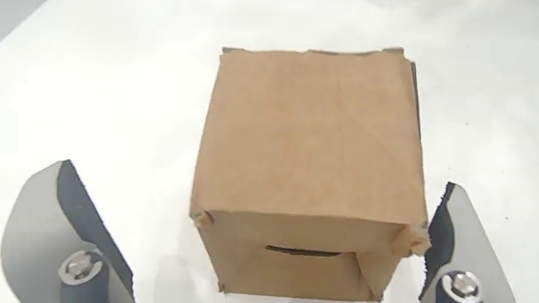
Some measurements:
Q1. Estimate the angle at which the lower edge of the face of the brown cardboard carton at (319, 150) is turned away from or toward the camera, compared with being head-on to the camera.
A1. 39° toward

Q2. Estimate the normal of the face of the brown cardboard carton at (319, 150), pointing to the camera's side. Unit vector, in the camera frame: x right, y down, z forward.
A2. x=-0.04, y=-0.63, z=-0.78

